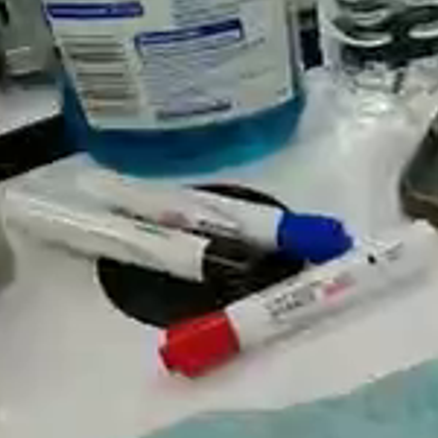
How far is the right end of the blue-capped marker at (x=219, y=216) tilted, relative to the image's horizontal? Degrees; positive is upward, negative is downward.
-12
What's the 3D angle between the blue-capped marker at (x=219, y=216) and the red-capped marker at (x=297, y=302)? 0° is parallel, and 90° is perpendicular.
49°.
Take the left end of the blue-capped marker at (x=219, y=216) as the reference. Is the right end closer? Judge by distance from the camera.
Yes.
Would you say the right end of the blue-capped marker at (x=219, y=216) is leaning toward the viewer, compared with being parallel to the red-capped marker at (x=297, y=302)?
Yes.
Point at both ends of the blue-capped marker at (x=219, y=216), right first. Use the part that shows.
(x=351, y=246) and (x=74, y=185)
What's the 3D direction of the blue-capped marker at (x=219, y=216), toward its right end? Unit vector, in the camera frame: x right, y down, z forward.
(0.90, 0.14, -0.42)
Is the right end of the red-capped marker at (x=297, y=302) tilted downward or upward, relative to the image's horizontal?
Upward.
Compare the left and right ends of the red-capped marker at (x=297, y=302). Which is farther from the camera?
The right end.
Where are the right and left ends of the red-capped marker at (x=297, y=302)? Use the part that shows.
(x=435, y=240) and (x=163, y=363)
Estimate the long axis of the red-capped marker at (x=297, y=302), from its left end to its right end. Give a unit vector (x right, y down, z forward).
(0.90, -0.37, 0.23)
